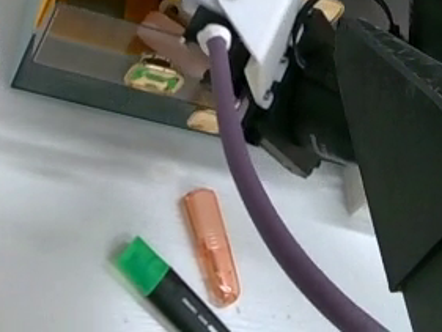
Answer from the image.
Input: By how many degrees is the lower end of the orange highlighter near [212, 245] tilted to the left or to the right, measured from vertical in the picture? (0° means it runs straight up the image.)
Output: 14° right.
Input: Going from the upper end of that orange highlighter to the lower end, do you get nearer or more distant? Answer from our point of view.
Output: Nearer.
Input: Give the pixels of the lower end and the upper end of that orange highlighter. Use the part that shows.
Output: [228, 307] and [197, 188]
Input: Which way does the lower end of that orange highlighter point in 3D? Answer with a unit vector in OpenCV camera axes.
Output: (0.26, 0.92, -0.29)
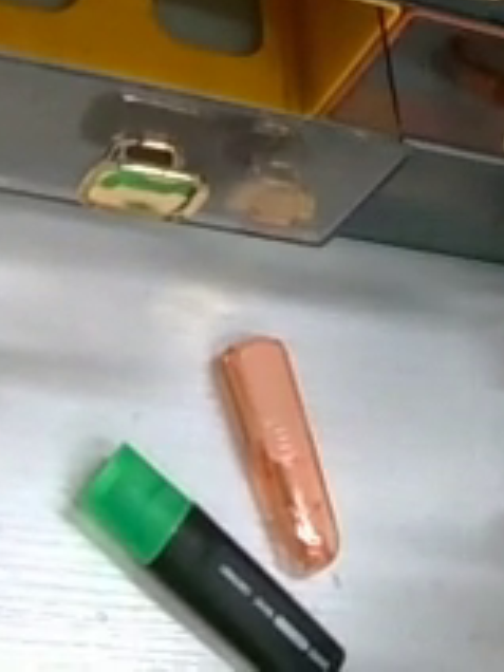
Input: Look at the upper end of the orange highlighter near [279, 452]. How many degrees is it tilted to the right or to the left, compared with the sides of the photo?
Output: 17° left.
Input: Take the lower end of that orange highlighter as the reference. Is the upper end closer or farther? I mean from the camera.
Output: Farther.
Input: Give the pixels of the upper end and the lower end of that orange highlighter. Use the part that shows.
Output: [245, 339] and [316, 572]
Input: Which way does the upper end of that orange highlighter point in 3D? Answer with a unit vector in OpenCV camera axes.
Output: (-0.30, -0.92, 0.23)
